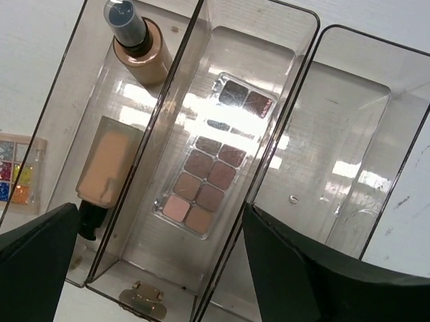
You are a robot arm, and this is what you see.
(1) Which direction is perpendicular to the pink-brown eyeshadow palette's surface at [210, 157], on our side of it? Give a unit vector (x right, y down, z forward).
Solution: [-0.03, -0.03, -1.00]
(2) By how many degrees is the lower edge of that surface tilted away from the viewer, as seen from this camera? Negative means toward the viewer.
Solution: -3
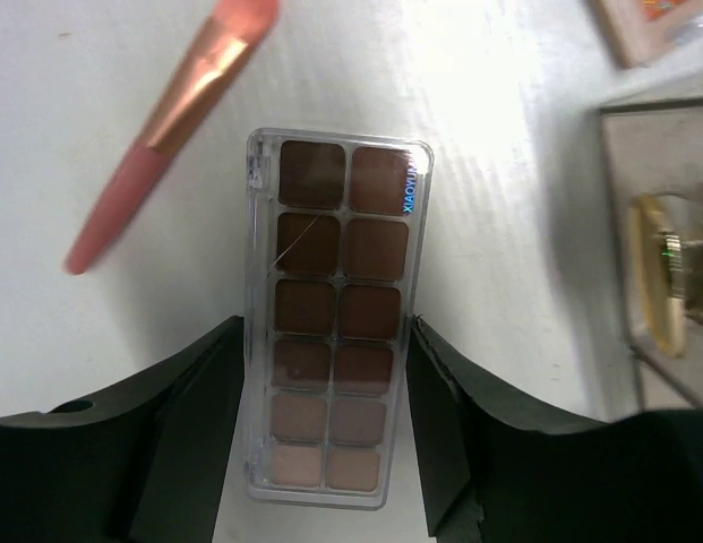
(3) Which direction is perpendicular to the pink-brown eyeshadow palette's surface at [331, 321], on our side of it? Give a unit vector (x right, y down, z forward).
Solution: [-0.01, 0.27, -0.96]
